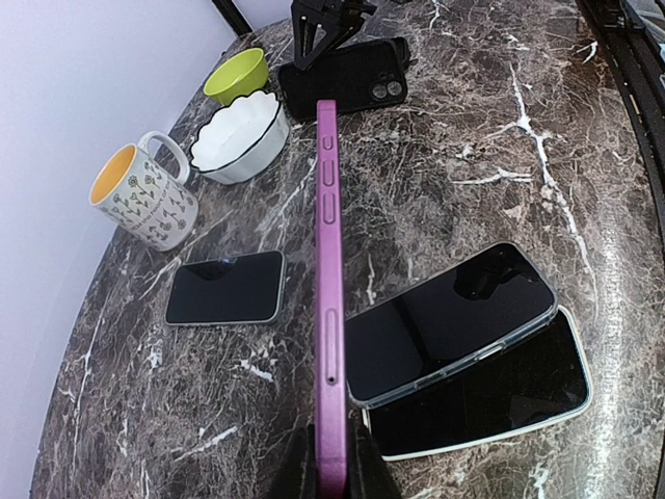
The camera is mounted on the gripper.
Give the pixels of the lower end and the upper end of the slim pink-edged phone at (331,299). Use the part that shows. (332,498) and (329,100)
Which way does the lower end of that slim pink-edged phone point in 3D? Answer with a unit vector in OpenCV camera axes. x=0.01, y=0.87, z=-0.50
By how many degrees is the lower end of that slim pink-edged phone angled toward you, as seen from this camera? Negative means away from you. 31
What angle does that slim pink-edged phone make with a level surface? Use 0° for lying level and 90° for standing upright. 1 deg.
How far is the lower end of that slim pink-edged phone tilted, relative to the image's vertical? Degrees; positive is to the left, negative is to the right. 0
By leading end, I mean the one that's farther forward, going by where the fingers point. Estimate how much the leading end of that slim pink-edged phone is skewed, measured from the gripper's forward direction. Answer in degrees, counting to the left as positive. -1
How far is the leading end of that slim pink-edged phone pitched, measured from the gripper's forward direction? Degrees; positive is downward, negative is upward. -36
